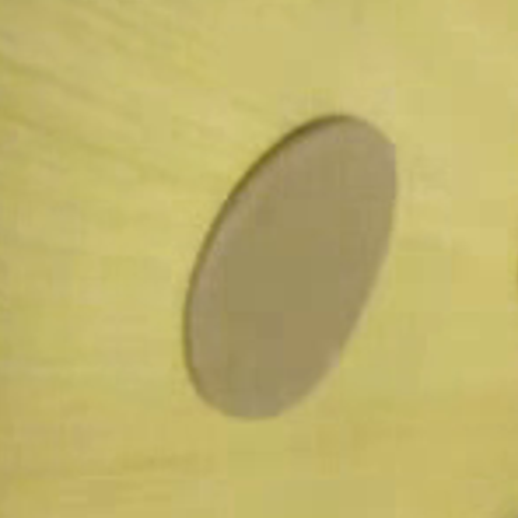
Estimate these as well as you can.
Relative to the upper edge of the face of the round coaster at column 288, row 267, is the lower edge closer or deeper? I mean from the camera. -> Deeper
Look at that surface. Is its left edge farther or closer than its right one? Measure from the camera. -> Closer
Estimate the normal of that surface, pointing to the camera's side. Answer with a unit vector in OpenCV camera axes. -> [0.72, 0.35, -0.60]
